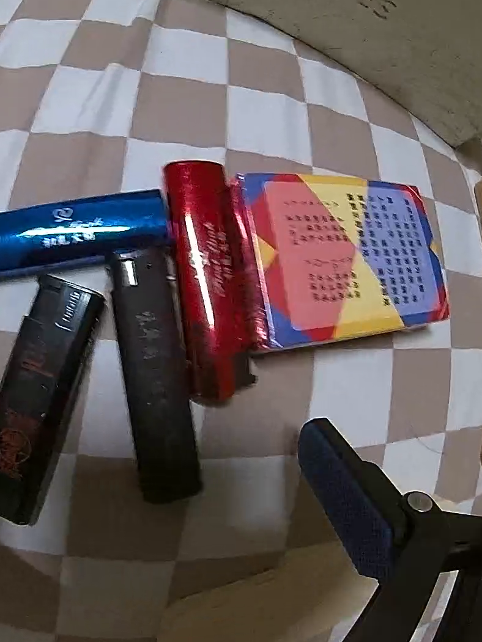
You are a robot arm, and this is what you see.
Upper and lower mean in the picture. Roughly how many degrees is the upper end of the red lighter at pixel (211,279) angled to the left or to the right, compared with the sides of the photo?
To the left by 7°.
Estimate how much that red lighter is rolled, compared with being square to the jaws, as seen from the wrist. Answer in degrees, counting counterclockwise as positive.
5
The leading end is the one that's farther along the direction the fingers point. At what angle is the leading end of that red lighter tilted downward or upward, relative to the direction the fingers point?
Upward by 67°.
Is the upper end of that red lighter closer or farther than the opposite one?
Farther.
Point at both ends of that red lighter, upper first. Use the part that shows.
(193,159) and (223,400)
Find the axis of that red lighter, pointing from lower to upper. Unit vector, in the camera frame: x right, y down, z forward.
(-0.12, -0.99, 0.10)
